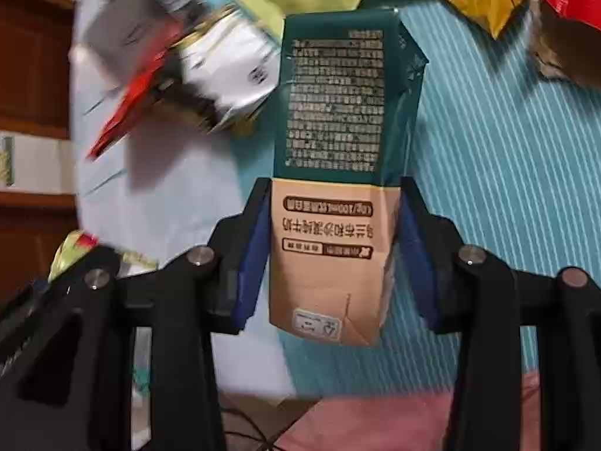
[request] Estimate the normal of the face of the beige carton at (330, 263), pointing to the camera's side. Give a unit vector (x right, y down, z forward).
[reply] [-0.28, 0.25, -0.93]
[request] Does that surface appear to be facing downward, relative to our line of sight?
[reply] Yes
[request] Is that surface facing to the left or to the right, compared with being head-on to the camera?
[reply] Left
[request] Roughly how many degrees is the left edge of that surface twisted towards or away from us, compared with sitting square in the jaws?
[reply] 11° away
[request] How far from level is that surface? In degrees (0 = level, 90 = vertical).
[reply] 14°
